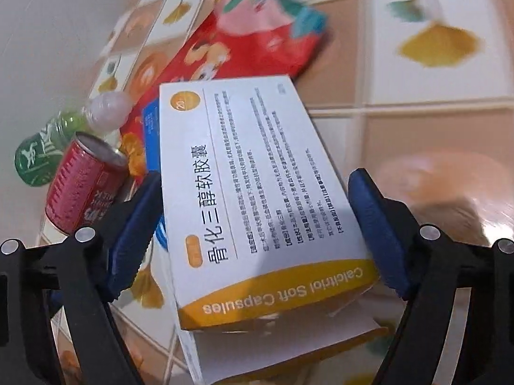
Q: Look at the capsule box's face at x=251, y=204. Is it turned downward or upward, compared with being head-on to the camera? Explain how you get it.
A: Normal (right, down, forward): x=0.04, y=-0.50, z=-0.86
Result: upward
